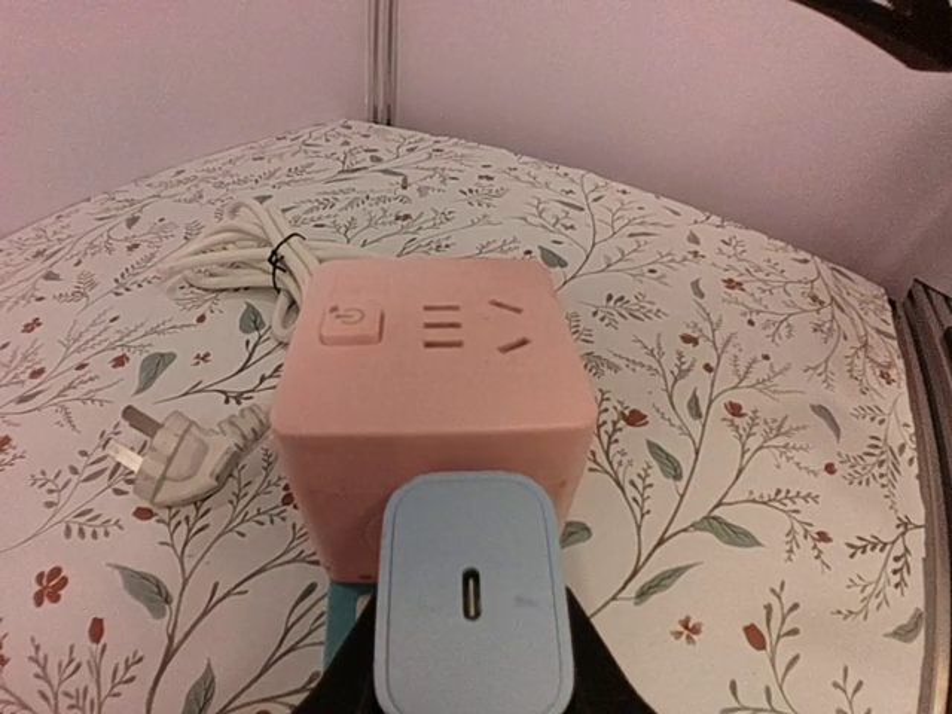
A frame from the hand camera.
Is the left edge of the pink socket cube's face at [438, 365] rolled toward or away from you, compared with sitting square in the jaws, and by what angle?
2° toward me
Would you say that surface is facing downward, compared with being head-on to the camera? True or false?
false
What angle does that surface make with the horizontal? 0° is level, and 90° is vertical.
3°
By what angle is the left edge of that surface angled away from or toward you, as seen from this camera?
0°
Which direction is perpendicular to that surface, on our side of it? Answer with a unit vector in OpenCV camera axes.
(0.05, -0.76, -0.65)
